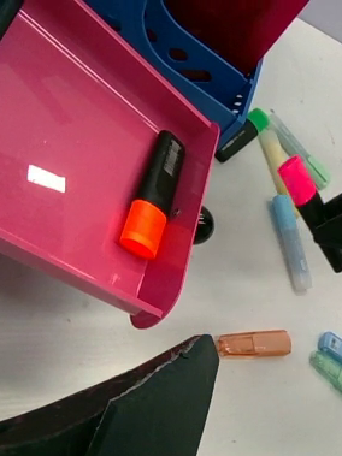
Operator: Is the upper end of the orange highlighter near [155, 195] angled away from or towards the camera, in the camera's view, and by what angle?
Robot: 39 deg away
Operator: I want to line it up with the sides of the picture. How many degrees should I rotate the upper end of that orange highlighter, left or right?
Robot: Turn it 18 deg left
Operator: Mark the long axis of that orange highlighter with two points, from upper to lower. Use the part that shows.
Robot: [175, 134] and [135, 256]
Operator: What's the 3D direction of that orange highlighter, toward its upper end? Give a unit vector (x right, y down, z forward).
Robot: [0.23, -0.78, 0.58]
